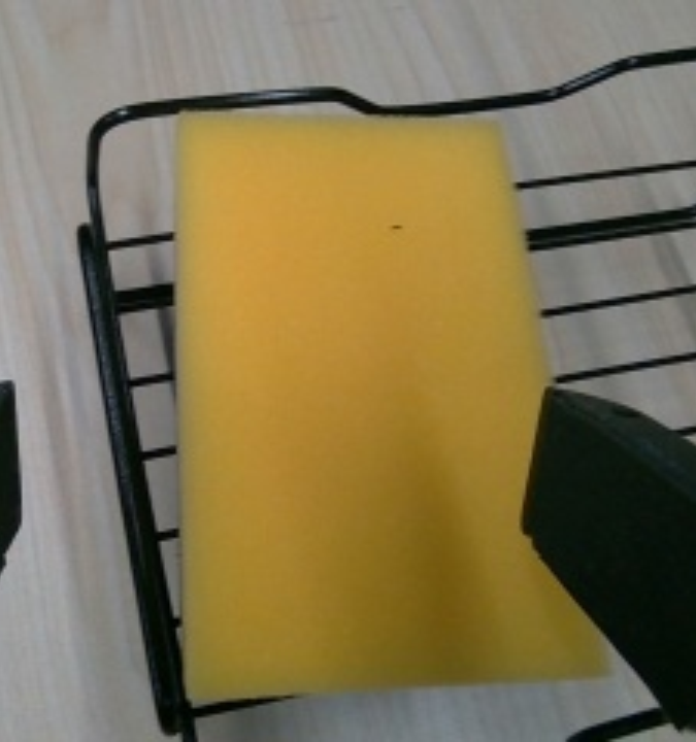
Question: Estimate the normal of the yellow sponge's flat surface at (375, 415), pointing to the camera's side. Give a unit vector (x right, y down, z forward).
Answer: x=0.27, y=-0.31, z=-0.91

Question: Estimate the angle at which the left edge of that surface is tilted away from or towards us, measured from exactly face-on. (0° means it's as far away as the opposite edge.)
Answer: towards by 19 degrees

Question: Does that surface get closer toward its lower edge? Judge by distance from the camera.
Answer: yes

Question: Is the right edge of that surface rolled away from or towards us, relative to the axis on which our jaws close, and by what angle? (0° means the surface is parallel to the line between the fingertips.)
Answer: away by 4 degrees

